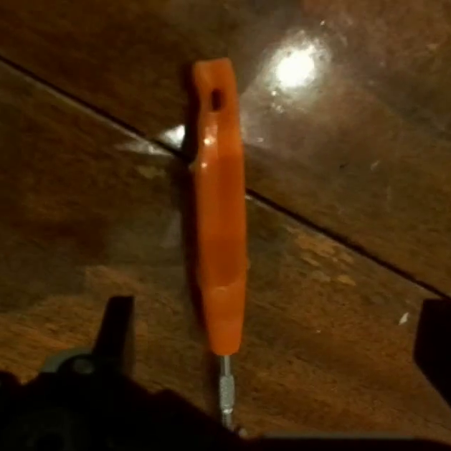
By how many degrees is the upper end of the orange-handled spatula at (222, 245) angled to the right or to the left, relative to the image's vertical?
Left by 1 degree
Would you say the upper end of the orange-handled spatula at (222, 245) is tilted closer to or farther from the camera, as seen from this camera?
Closer
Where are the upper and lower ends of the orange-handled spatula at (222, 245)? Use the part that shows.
(218, 58) and (225, 429)
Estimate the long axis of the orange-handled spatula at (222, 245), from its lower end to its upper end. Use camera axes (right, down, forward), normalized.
[-0.02, -0.94, -0.34]
